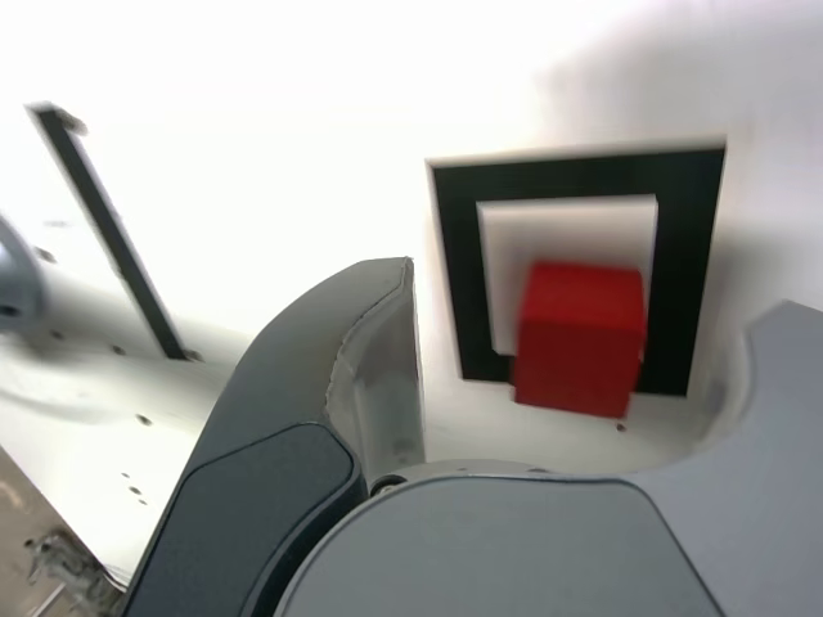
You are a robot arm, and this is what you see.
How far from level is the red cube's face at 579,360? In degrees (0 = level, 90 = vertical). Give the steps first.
Normal (right, down, forward): (-0.29, 0.55, -0.78)
Up: (-0.30, 0.54, -0.78)
Result: 1°.
